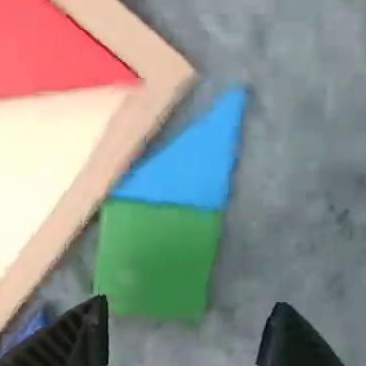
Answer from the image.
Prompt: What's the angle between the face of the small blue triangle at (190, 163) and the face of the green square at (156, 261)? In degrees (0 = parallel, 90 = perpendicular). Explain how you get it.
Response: Normal (right, down, forward): (0.15, 0.23, -0.96)
Other normal: (0.18, 0.19, -0.97)
Result: 3°.

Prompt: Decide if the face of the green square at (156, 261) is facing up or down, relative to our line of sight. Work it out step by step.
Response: Normal (right, down, forward): (0.18, 0.19, -0.97)
Result: Down.

